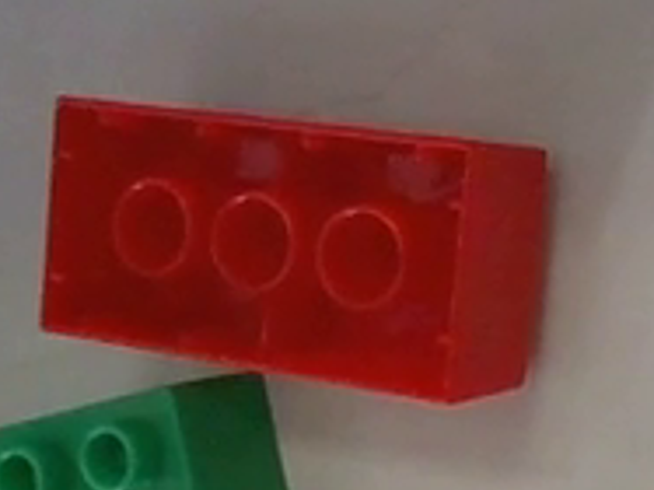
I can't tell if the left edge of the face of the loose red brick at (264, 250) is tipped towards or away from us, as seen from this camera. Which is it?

Away.

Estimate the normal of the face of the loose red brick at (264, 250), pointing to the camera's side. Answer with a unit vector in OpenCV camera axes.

x=-0.55, y=-0.02, z=-0.84

